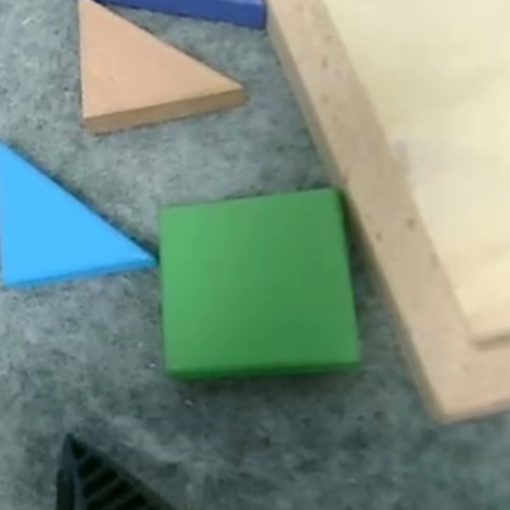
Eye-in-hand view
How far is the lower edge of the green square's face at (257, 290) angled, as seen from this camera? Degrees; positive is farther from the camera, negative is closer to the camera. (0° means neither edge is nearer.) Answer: -17
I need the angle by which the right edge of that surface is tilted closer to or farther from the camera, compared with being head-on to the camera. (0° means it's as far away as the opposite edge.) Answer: 2° farther
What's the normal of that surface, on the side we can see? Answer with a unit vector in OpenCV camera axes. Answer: [0.03, -0.34, -0.94]
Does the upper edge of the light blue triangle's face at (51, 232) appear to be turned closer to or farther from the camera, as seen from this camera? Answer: farther
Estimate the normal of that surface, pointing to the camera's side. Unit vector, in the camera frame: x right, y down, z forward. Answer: [0.06, -0.32, -0.95]
